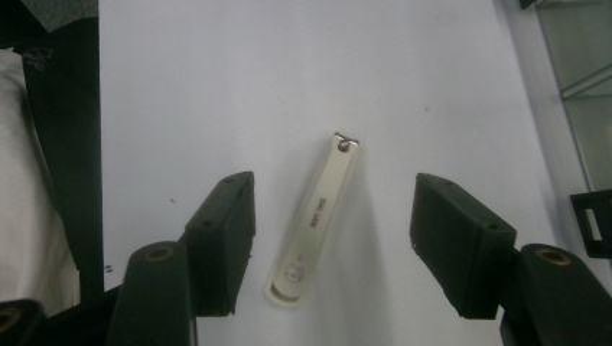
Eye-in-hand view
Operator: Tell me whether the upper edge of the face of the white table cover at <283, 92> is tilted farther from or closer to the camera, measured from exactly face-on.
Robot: farther
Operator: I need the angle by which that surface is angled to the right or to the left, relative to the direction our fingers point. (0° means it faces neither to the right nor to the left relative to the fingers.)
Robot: 2° right
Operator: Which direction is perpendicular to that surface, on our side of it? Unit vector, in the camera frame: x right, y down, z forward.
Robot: [0.04, -0.17, -0.98]
